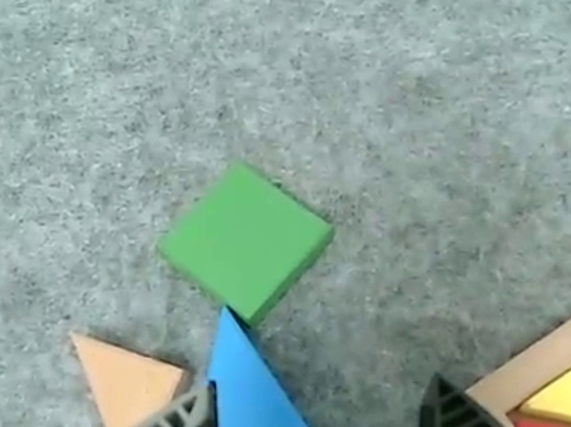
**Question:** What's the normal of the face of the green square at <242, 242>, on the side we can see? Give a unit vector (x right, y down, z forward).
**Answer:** x=-0.09, y=-0.43, z=-0.90

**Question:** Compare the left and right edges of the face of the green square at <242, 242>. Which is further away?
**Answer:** Left.

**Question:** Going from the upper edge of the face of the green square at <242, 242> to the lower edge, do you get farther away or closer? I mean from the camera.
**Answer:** Closer.

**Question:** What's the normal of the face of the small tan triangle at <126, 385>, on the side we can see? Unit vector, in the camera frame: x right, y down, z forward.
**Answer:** x=-0.22, y=-0.36, z=-0.91

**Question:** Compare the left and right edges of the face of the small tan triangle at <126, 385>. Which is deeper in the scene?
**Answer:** Left.

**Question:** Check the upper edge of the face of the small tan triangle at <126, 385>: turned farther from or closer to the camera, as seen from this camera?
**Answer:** Farther.

